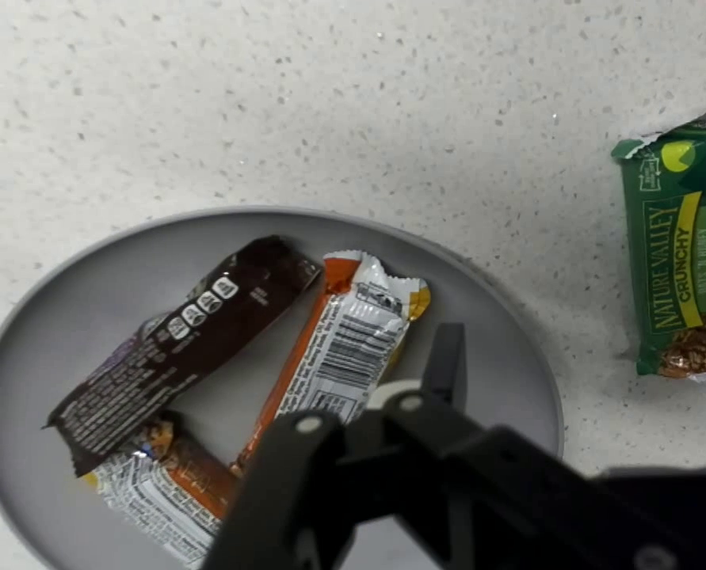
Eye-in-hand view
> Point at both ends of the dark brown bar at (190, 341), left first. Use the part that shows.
(51, 454) and (303, 249)
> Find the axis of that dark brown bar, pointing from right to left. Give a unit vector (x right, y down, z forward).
x=-0.73, y=0.61, z=0.31
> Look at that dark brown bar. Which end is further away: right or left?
Left
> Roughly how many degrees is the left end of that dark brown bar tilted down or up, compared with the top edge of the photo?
39° down
